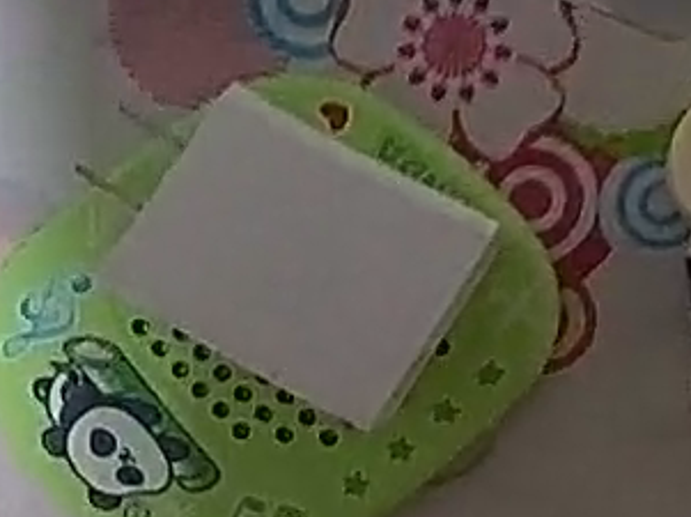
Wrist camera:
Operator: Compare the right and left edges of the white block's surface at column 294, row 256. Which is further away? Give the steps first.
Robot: Normal (right, down, forward): [-0.11, -0.06, -0.99]
Result: left
